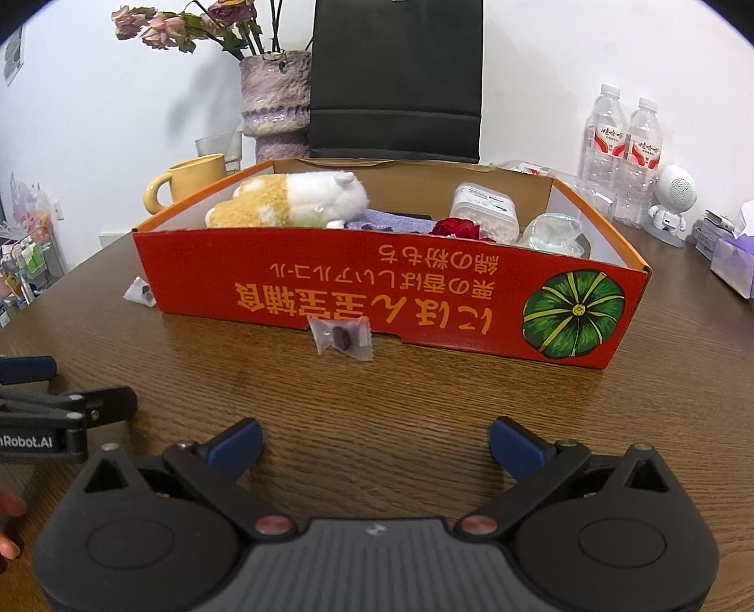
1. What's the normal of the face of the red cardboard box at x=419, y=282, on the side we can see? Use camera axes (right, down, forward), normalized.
(-0.21, 0.57, -0.79)
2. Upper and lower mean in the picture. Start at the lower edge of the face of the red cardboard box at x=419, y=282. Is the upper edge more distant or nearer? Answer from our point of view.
Nearer
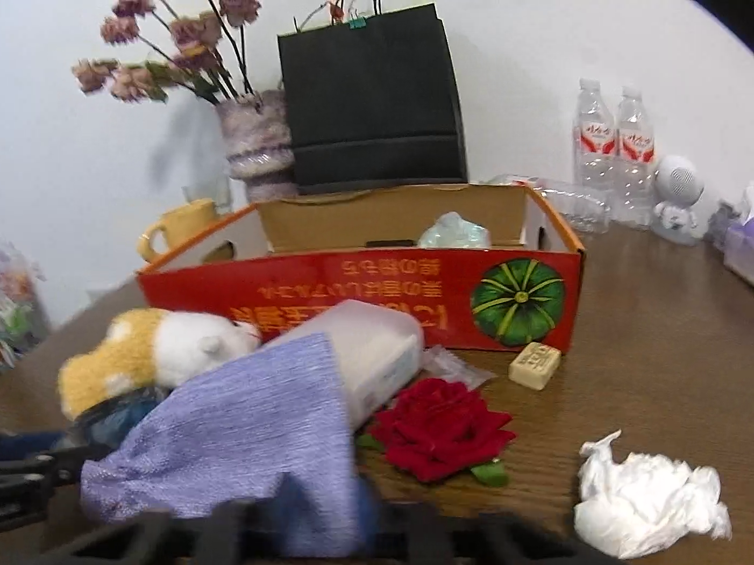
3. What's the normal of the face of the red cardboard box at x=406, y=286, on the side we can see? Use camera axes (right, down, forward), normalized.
(-0.21, 0.42, -0.88)
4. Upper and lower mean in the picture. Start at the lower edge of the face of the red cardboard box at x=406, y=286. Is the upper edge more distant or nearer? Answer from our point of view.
Nearer
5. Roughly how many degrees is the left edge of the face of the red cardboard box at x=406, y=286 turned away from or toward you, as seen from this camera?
10° away from me
